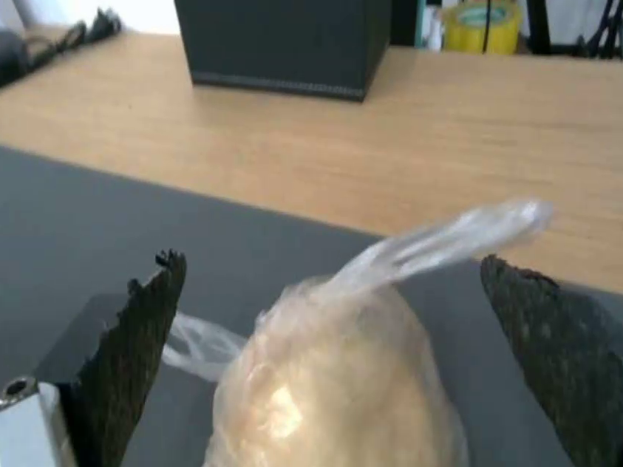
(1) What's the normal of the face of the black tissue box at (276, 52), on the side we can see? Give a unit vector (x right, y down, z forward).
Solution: (-0.34, 0.64, -0.69)
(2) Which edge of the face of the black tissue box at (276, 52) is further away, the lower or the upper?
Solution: The lower edge
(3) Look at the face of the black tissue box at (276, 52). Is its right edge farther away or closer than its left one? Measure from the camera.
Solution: Closer
